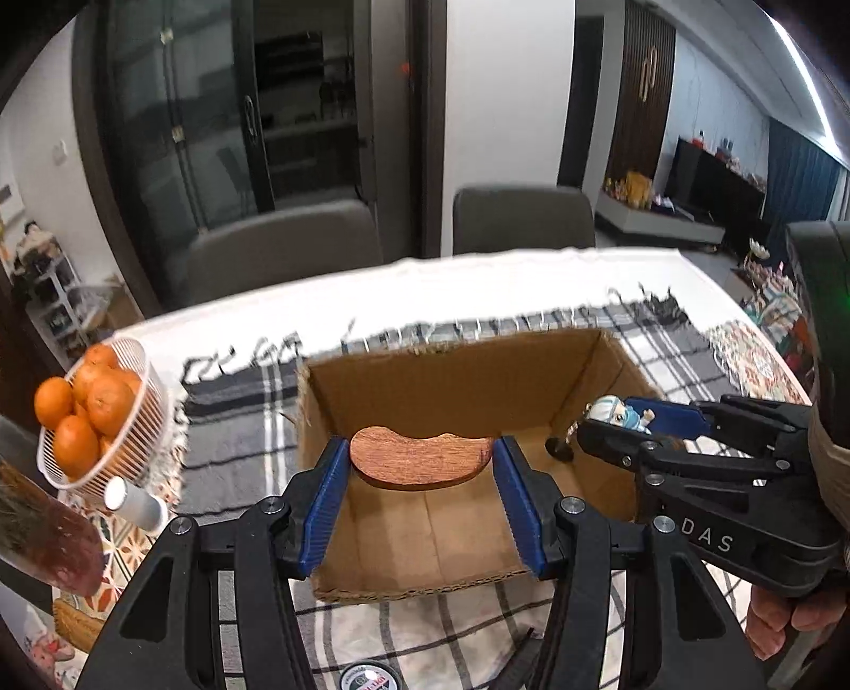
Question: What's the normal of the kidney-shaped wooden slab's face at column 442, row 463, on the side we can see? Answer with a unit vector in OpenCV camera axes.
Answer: [0.11, -0.60, -0.79]

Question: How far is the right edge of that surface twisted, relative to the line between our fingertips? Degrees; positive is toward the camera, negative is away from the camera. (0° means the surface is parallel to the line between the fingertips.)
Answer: -5

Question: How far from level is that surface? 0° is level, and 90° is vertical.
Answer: 9 deg.

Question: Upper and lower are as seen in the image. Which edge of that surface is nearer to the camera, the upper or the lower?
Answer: Lower.

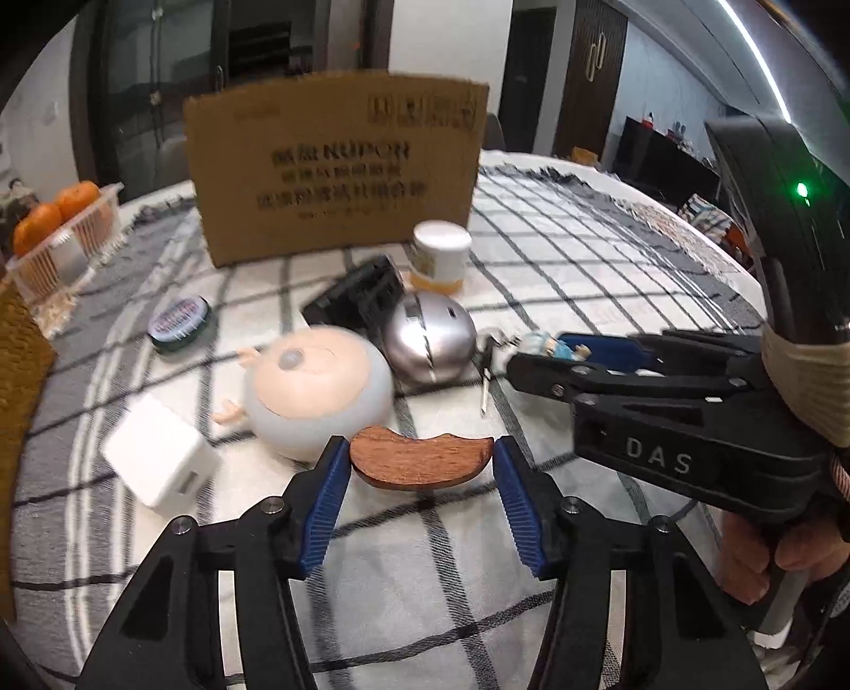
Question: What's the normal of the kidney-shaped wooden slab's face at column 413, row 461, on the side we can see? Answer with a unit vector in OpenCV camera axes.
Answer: [0.13, -0.69, -0.72]

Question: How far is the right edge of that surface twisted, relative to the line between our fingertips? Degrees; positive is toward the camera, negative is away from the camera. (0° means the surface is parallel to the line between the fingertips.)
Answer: -6

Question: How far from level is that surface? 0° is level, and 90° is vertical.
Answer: 3 deg.

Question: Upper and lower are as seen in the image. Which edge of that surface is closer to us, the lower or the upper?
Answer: Lower.

